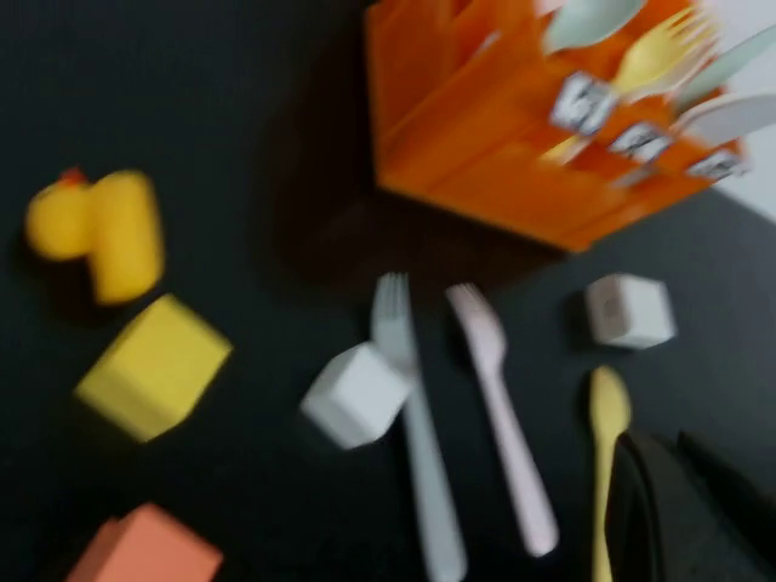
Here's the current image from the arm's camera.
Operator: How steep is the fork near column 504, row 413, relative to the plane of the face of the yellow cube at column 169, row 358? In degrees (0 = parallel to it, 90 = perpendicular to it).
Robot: 2°.
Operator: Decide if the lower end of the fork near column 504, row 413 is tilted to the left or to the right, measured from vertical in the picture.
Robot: Right.
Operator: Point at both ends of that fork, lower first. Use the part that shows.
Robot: column 542, row 555 and column 468, row 282
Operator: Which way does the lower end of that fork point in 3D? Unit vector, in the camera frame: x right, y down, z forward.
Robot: (0.23, 0.94, -0.24)
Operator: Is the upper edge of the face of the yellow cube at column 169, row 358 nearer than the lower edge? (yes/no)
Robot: No.
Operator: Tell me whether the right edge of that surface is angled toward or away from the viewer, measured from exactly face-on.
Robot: Away.
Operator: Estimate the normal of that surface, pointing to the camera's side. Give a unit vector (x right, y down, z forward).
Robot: (0.61, -0.37, -0.71)
